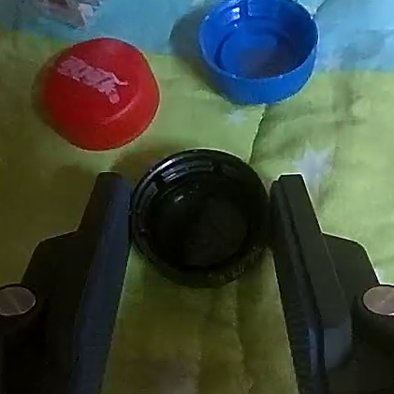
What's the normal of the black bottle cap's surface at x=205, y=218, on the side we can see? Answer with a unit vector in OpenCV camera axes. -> x=-0.10, y=-0.02, z=-0.99
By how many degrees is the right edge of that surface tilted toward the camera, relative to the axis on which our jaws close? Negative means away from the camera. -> 5
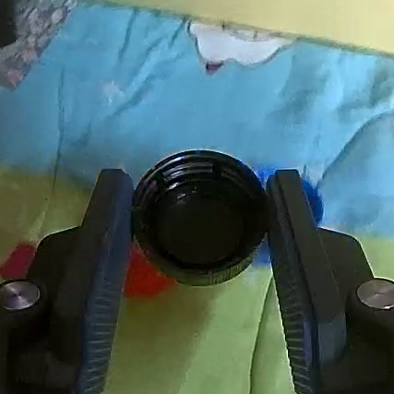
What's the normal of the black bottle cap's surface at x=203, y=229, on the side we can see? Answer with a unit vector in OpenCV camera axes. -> x=-0.12, y=-0.17, z=-0.98
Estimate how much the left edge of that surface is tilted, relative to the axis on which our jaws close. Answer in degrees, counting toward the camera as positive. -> -6
